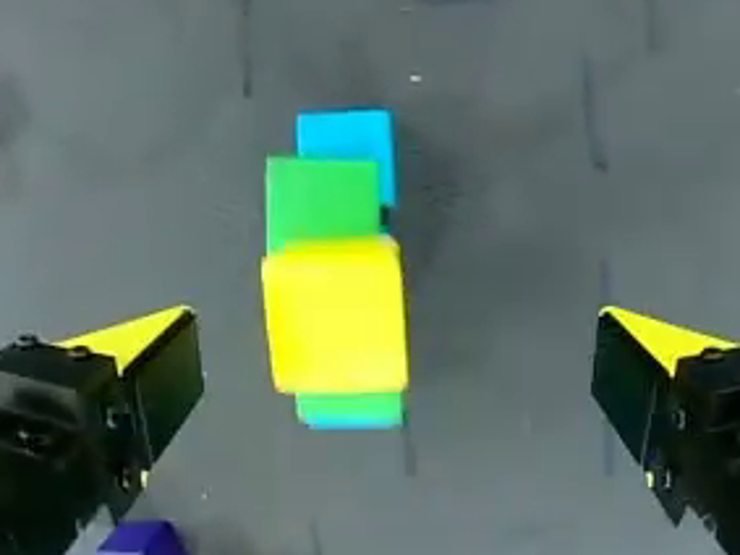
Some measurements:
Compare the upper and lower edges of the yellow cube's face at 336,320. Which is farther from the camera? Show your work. Normal (right, down, forward): x=-0.07, y=0.21, z=-0.98
Result: Lower
